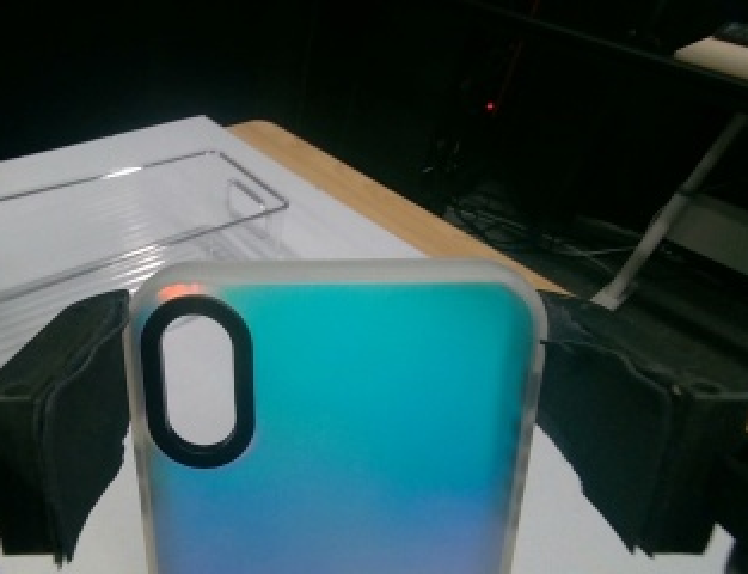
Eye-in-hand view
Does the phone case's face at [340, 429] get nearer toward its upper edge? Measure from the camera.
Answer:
Yes
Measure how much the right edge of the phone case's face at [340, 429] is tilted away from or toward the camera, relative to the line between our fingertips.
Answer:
Toward the camera by 1°
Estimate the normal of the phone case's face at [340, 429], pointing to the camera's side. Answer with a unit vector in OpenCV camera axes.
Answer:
(0.15, 0.26, -0.95)
